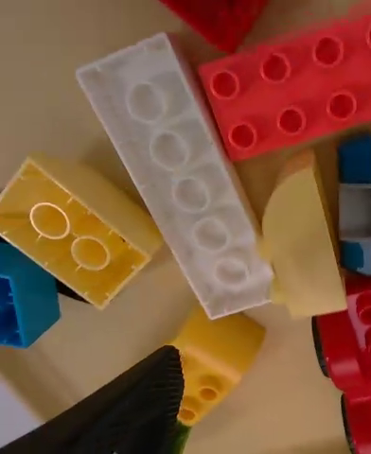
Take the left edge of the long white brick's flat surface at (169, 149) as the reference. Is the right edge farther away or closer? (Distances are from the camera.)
closer
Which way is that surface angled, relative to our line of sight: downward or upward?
downward
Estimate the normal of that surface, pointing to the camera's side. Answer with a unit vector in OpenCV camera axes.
(-0.34, 0.39, -0.85)
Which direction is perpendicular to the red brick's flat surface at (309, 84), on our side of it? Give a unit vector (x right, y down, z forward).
(-0.34, 0.34, -0.88)
